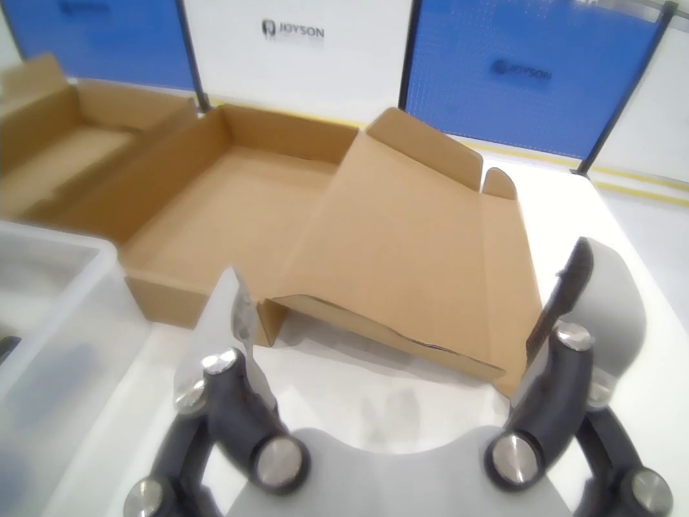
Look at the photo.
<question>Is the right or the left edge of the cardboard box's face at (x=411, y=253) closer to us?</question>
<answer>left</answer>
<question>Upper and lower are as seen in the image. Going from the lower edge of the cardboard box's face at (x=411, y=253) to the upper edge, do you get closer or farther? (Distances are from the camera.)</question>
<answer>farther</answer>
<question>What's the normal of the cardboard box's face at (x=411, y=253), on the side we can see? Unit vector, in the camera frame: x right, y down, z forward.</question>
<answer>(0.28, -0.59, -0.76)</answer>
